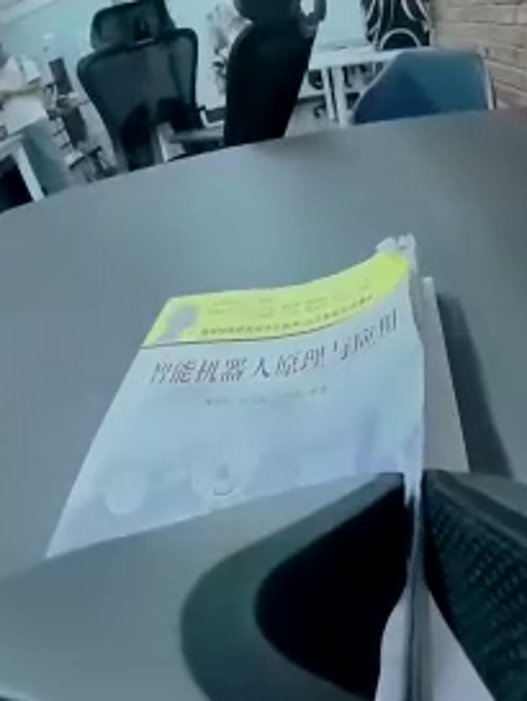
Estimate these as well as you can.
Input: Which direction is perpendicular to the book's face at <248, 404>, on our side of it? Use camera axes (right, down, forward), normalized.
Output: (-0.30, -0.68, -0.67)
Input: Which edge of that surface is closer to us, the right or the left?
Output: right
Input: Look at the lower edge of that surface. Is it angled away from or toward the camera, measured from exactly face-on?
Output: toward
